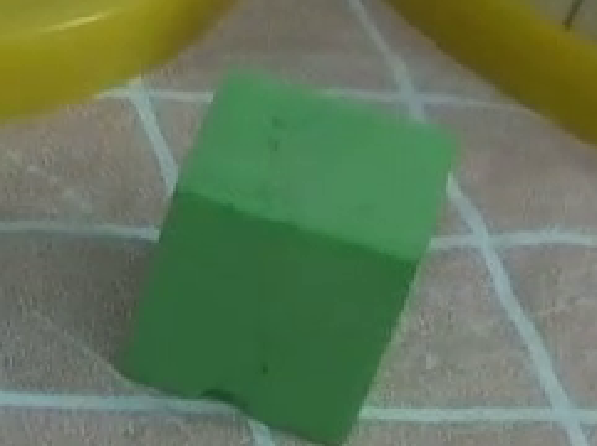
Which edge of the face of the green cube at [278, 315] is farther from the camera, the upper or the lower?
Lower.
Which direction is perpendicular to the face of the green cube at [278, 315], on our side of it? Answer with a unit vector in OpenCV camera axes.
[-0.14, 0.50, -0.85]
